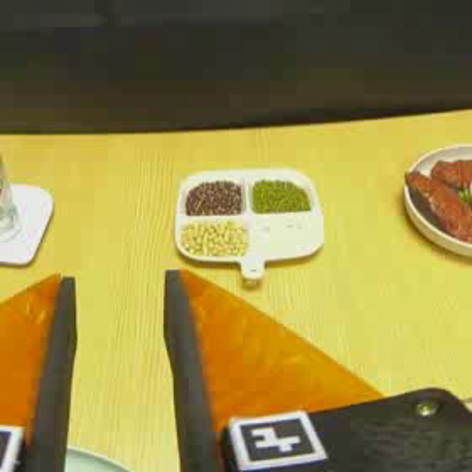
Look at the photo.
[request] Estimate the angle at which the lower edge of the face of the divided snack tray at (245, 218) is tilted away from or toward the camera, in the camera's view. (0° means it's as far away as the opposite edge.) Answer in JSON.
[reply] {"direction": "toward", "degrees": 45}
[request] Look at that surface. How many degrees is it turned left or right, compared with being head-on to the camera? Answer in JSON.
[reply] {"direction": "right", "degrees": 3}
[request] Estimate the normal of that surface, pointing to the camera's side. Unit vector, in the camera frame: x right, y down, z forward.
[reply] x=0.03, y=-0.68, z=-0.73
